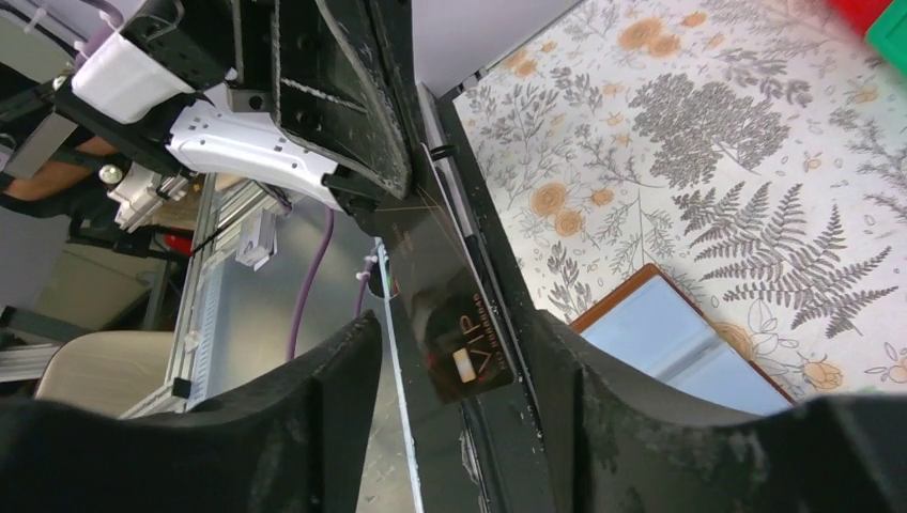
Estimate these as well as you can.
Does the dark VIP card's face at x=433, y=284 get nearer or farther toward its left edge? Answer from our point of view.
Farther

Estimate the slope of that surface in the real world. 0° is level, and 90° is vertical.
32°

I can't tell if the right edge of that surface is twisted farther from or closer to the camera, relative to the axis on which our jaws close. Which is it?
Closer

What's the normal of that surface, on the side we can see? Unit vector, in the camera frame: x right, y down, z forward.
x=-0.70, y=0.07, z=-0.71

